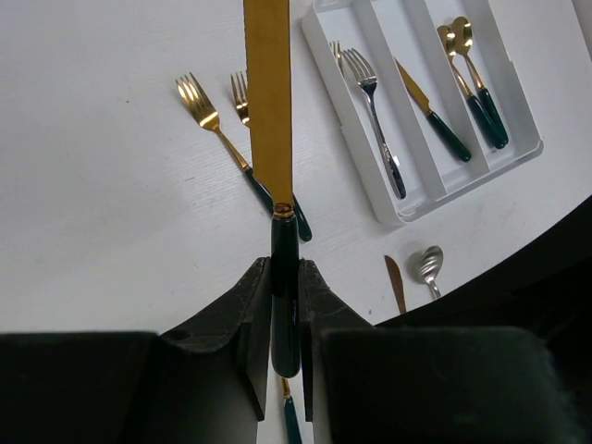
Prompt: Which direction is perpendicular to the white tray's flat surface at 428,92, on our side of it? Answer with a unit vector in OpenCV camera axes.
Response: x=0.34, y=-0.08, z=-0.94

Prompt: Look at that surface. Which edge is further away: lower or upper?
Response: The upper edge

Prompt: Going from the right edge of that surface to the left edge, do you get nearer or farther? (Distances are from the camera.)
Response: Nearer

